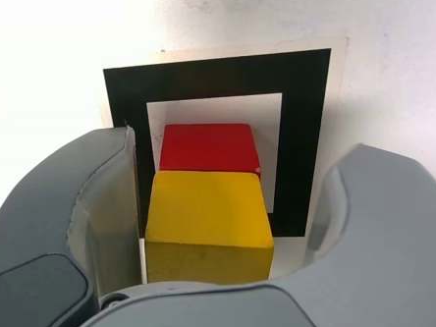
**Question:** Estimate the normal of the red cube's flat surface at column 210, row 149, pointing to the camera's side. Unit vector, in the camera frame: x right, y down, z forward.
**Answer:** (0.03, -0.83, -0.55)

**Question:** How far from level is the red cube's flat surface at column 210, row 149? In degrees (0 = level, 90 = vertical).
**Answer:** 90 deg

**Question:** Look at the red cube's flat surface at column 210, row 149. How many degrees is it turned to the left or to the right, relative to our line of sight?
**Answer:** 1 deg to the right

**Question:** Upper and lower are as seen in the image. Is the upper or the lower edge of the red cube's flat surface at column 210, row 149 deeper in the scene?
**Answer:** the upper edge

